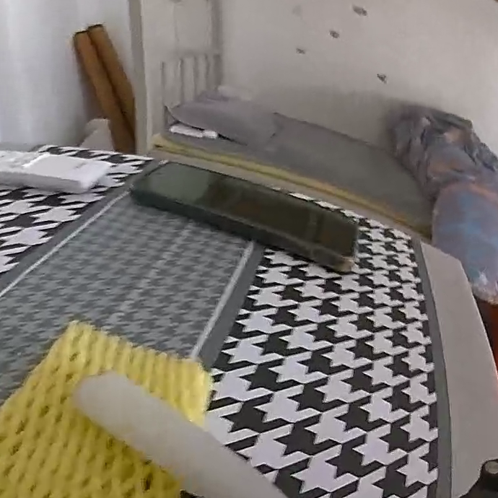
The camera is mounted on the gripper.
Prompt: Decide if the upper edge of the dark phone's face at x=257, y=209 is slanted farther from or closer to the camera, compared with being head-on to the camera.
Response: Farther from the camera

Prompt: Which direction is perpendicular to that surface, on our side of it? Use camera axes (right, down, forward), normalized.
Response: (0.20, -0.86, -0.48)

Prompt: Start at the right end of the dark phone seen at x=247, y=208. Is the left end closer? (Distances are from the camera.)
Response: No

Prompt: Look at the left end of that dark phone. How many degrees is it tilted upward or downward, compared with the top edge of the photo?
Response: Upward by 18°

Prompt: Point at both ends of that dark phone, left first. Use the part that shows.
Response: x=133, y=177 and x=357, y=251

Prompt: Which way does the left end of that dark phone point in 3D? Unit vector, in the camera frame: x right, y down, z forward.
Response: (-0.94, -0.30, 0.15)

